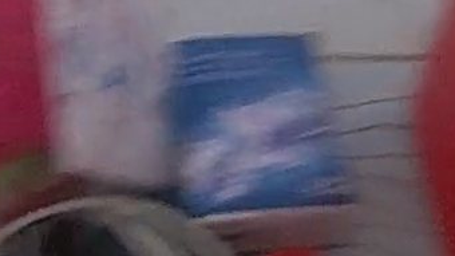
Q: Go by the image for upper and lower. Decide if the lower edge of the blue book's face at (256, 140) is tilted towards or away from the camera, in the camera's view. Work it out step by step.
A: Normal (right, down, forward): x=0.08, y=-0.57, z=-0.82
Result: towards
